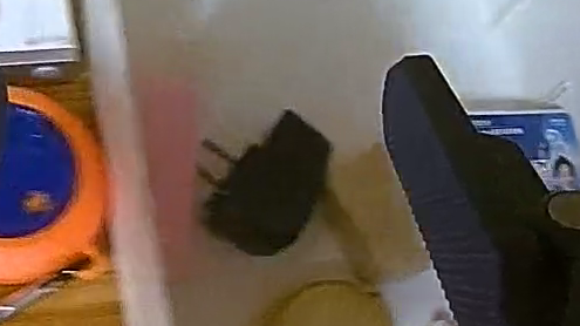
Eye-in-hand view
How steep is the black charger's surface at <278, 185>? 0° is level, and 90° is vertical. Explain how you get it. Normal (right, down, forward): [0.41, -0.25, -0.88]
Up: [0.34, -0.38, -0.86]
Result: 8°
